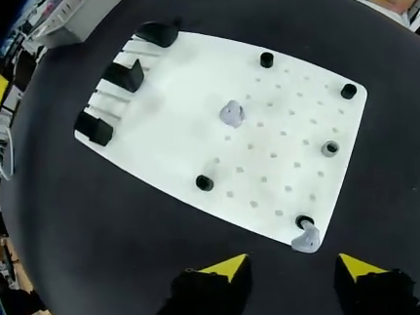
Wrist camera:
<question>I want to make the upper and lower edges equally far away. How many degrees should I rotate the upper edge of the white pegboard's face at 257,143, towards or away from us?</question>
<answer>Turn it 17° towards us.</answer>
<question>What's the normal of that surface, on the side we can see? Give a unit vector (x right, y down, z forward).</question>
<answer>(-0.27, -0.22, -0.94)</answer>
